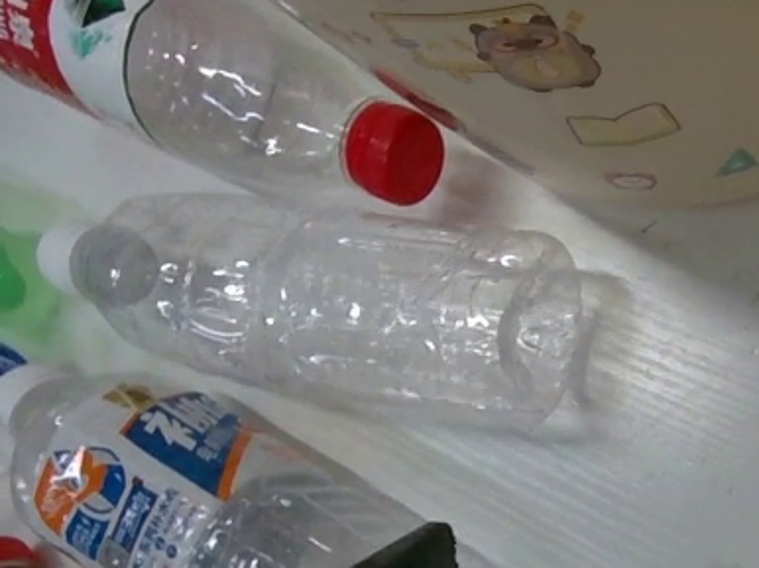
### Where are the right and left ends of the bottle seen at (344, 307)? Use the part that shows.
(585, 345) and (39, 258)

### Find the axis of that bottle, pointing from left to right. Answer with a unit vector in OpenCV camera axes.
x=0.92, y=0.12, z=-0.36

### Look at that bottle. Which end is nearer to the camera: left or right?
right

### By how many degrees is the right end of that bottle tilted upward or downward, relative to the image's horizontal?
9 degrees down

